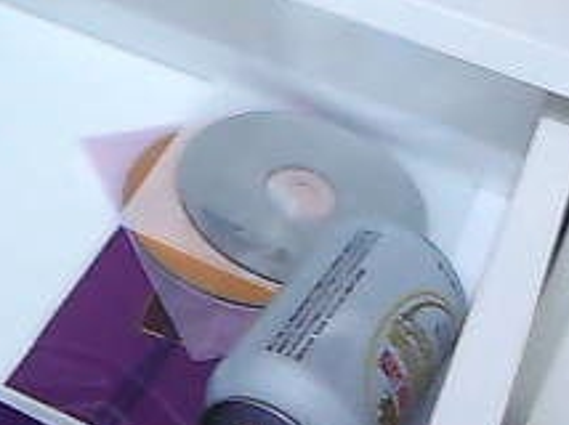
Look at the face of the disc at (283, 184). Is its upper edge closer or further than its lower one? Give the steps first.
Normal (right, down, forward): (0.19, -0.72, -0.66)
Result: further
